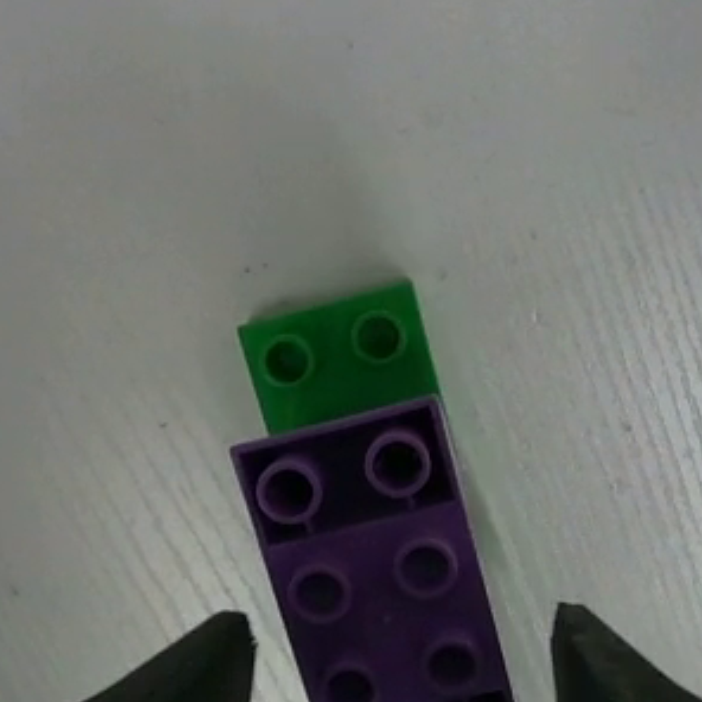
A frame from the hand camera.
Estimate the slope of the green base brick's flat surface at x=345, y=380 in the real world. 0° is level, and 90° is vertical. 7°
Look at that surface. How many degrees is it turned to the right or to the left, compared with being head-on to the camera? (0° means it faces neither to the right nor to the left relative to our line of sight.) 8° to the left
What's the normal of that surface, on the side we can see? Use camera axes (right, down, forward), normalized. x=-0.13, y=-0.01, z=-0.99
